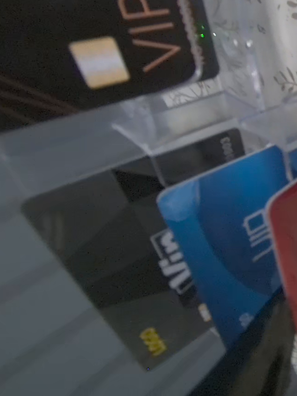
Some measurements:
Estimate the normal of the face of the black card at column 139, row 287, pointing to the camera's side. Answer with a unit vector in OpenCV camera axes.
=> [0.04, 0.64, -0.77]
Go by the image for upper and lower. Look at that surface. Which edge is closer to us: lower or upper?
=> Upper.
